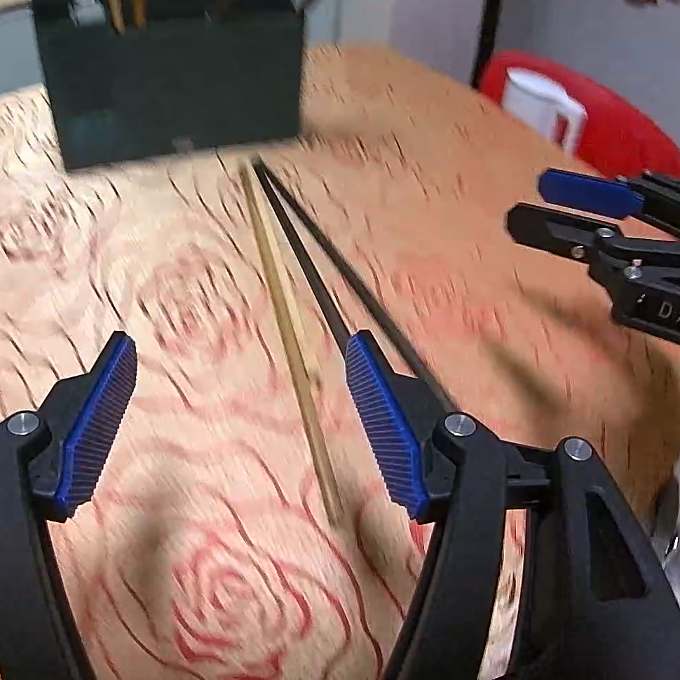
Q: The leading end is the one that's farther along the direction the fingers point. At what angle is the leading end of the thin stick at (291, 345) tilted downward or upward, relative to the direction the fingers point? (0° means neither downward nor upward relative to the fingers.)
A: 24° upward
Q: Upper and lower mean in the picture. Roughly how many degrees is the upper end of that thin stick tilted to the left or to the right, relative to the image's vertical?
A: 15° to the left
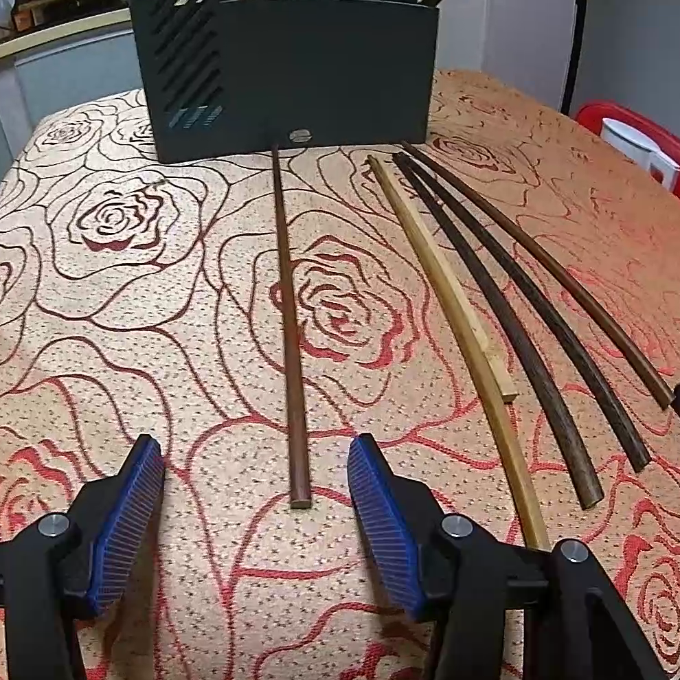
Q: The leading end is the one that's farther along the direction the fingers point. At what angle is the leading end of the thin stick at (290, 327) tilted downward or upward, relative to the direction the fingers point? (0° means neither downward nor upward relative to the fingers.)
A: 32° upward
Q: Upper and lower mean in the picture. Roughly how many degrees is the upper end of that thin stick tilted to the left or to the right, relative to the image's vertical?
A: 4° to the left
